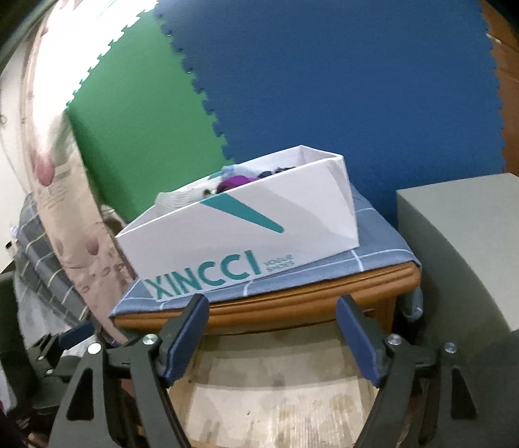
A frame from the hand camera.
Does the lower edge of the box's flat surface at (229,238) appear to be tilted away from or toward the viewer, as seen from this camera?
away from the viewer
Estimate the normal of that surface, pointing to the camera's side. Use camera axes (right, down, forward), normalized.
(0.00, 0.44, -0.90)
